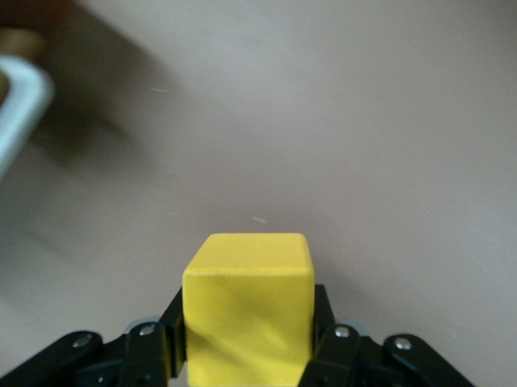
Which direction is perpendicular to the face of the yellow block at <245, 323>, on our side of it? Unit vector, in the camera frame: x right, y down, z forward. [-0.10, 0.20, -0.98]
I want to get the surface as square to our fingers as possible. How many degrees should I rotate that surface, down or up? turn it up by 3 deg
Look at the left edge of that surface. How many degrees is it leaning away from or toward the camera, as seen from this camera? away from the camera by 8 deg
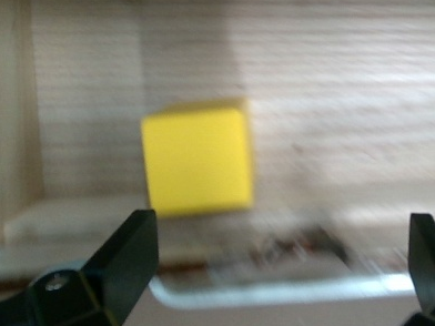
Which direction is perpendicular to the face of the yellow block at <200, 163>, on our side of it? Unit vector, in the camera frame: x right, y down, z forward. [-0.09, 0.28, -0.96]
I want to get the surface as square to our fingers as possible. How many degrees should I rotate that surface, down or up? turn it down by 3 deg
